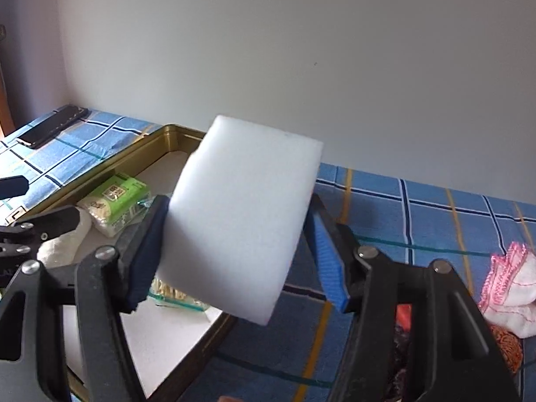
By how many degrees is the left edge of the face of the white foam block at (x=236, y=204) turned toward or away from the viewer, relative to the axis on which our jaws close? 6 degrees away from the viewer
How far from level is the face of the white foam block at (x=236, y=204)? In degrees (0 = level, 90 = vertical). 24 degrees
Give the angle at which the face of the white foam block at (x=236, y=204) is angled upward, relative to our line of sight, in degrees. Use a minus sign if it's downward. 23
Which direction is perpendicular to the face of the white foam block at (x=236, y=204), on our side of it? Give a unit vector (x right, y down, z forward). x=0.01, y=-0.39, z=-0.92
